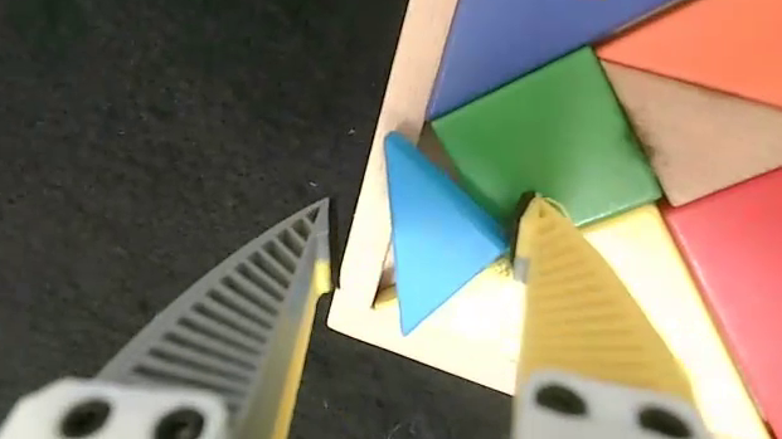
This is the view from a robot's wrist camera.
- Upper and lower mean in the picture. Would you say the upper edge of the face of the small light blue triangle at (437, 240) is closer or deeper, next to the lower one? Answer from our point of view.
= Closer.
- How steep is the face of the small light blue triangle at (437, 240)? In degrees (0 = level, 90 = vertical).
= 3 deg.
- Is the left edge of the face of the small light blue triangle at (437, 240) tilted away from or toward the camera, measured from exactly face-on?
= Away from the camera.
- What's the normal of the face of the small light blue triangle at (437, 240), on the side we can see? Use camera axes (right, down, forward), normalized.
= (-0.20, 0.41, -0.89)
